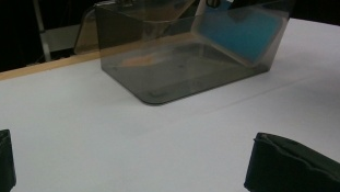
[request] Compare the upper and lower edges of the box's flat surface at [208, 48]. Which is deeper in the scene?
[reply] The lower edge.
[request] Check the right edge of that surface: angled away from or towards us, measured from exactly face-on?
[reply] Away from us.
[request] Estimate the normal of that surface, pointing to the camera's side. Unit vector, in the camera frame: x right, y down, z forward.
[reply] x=0.59, y=0.43, z=-0.69
